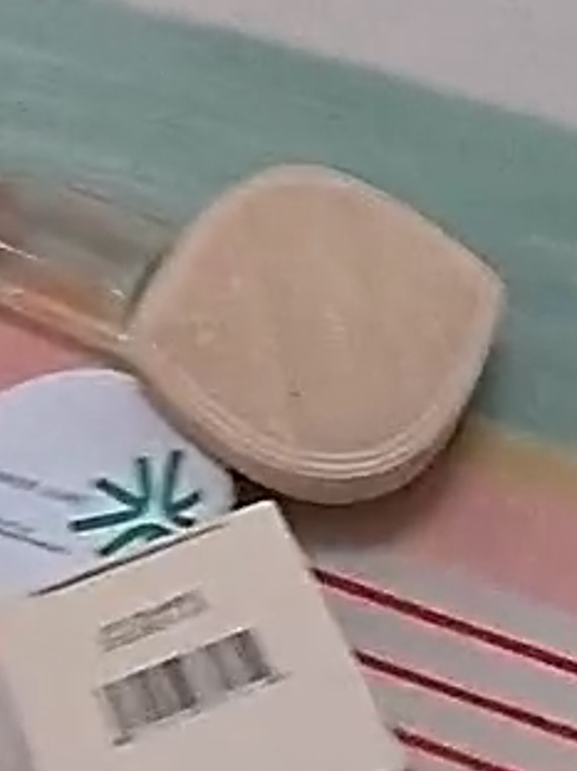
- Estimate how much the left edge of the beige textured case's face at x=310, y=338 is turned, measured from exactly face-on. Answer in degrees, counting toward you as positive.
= 0
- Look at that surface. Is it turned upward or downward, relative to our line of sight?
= up
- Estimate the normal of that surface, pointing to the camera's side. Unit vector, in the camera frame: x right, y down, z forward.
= x=-0.02, y=-0.54, z=-0.84
